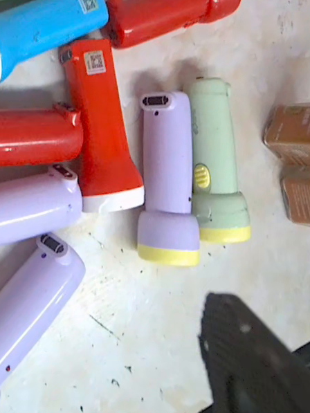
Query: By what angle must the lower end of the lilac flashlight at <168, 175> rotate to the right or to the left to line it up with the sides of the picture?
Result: 0°.
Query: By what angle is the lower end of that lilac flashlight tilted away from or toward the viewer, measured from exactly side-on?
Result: Toward the viewer by 4°.
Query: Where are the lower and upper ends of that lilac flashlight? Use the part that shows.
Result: <168, 264> and <168, 91>
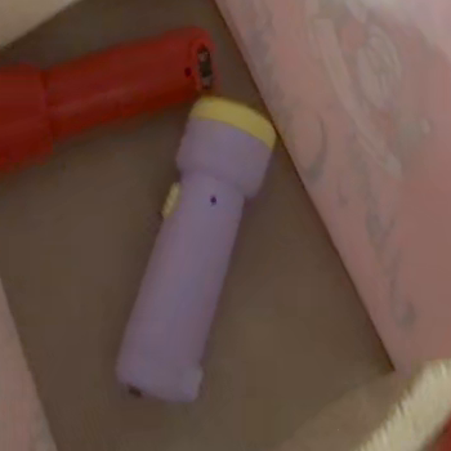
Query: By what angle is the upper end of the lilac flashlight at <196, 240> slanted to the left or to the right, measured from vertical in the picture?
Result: To the right by 17°.
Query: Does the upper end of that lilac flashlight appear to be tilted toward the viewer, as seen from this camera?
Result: Nope.
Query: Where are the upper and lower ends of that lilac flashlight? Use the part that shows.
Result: <237, 102> and <149, 396>
